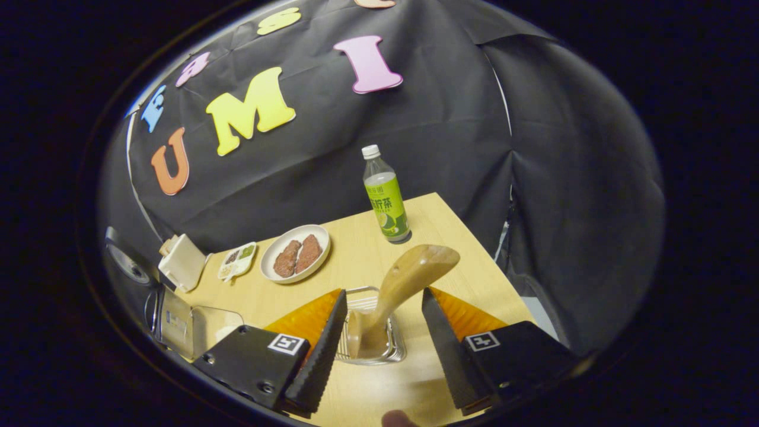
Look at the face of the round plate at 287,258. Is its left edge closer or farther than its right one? Farther.
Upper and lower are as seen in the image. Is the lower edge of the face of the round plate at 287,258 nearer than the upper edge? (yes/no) Yes.
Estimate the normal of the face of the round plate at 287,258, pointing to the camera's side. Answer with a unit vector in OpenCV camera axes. (-0.30, -0.77, -0.56)
